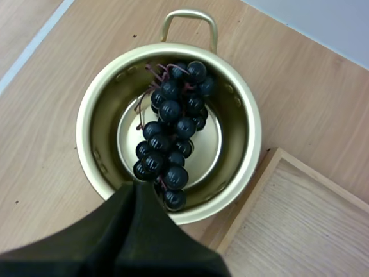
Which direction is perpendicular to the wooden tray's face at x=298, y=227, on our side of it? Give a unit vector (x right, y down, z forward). [0.05, -0.14, -0.99]
